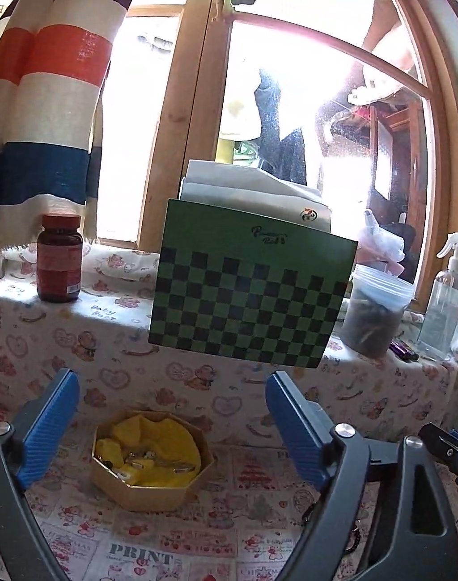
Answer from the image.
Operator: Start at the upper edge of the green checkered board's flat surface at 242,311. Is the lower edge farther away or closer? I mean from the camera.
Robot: farther away
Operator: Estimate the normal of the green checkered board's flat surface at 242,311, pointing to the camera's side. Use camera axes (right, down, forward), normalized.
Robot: [0.09, 0.31, -0.95]
